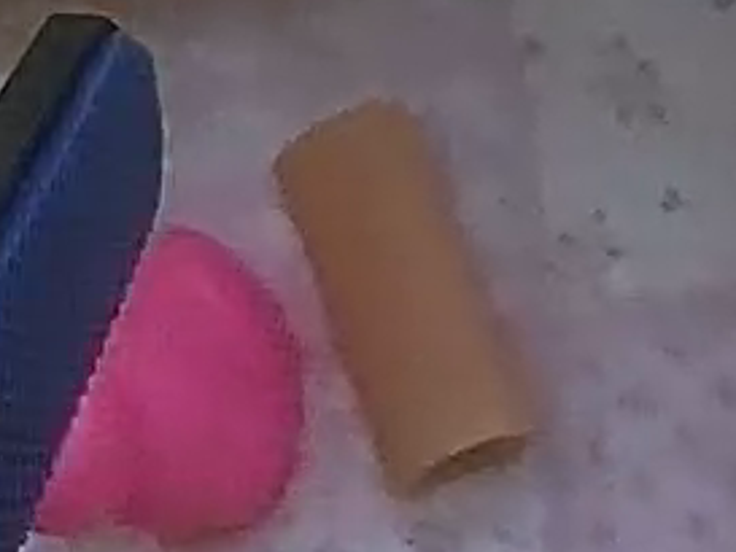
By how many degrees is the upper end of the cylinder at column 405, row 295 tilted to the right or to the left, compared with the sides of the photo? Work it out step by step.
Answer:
Ends: upper column 341, row 110; lower column 472, row 479
Result: 20 degrees left
